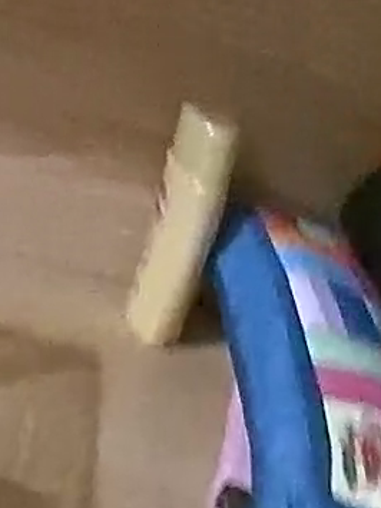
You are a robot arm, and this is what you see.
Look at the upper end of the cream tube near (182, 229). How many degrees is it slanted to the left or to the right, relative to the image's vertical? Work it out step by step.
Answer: Ends: upper (214, 114); lower (145, 342)
Result: to the right by 17 degrees
